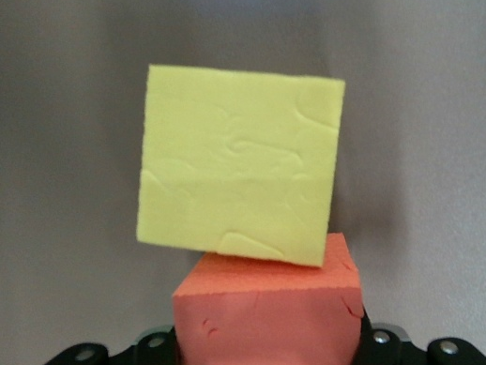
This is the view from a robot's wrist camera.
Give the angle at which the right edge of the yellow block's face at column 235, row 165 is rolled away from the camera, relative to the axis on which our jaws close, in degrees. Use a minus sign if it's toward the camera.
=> -5
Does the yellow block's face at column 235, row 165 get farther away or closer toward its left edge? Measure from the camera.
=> farther away
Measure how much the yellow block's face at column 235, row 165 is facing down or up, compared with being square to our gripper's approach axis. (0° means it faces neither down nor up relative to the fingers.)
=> up by 3 deg
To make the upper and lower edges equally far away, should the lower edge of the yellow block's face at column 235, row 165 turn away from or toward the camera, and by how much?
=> turn it toward the camera by 4 deg
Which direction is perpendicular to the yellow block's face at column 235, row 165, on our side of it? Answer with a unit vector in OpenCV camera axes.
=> (-0.24, 0.11, -0.97)
